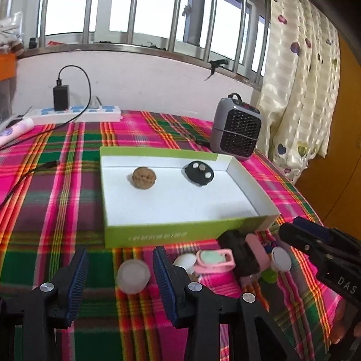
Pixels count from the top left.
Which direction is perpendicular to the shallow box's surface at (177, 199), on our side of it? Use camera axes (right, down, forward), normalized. x=0.29, y=-0.78, z=-0.56
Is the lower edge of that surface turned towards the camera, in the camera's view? yep
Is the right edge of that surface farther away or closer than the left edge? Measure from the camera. farther away
